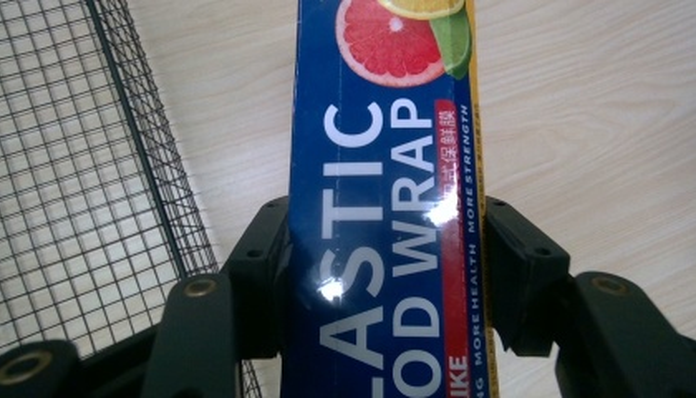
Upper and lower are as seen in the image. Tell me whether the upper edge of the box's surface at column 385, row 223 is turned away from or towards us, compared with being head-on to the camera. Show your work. Normal (right, down, forward): [-0.06, -0.21, -0.97]
Result: away from us
